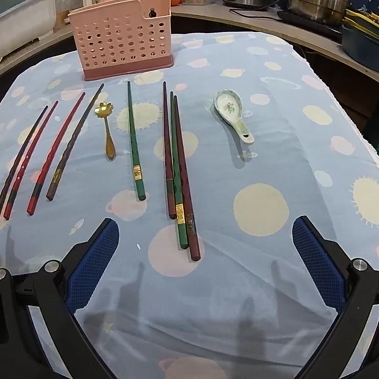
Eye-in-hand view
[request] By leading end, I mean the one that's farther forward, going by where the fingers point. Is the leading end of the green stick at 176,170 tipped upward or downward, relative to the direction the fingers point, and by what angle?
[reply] up by 33°
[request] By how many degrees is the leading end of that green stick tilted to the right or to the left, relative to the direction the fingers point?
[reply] left by 10°
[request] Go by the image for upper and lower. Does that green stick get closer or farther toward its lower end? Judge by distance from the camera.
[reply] closer
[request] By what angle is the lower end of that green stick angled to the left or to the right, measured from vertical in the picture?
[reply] right by 5°
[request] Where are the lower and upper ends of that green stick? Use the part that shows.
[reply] 184,248 and 171,91
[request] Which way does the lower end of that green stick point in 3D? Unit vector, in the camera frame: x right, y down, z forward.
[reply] [0.10, 0.82, -0.57]
